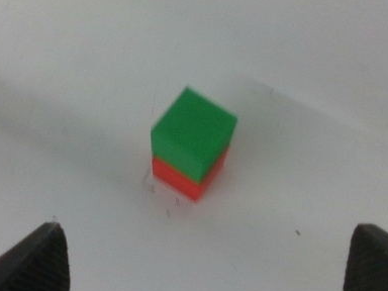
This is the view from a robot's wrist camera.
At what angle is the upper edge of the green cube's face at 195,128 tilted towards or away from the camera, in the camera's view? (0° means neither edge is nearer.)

28° away

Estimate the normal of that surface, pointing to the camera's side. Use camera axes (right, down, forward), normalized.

[0.10, -0.44, -0.89]

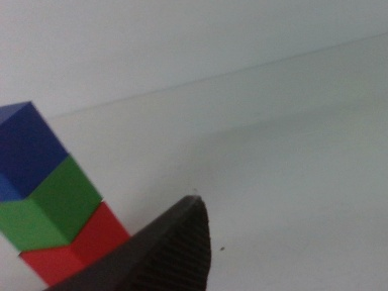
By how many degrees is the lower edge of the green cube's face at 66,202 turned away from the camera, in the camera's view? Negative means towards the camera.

-5

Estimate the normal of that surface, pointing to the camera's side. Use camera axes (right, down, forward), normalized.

[0.84, -0.13, -0.53]

